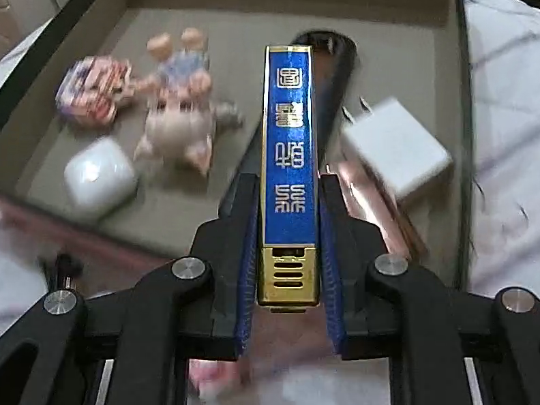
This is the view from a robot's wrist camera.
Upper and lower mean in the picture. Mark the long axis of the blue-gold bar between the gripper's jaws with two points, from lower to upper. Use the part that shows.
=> (x=288, y=309) and (x=290, y=45)
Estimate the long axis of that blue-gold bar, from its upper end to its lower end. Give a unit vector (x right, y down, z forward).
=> (-0.03, 0.94, -0.35)
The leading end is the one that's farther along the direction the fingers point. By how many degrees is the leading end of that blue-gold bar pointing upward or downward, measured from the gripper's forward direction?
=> 39° up
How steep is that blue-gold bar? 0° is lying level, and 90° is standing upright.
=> 5°
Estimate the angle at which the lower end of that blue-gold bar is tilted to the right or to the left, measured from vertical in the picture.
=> 1° left
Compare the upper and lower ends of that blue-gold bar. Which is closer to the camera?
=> lower
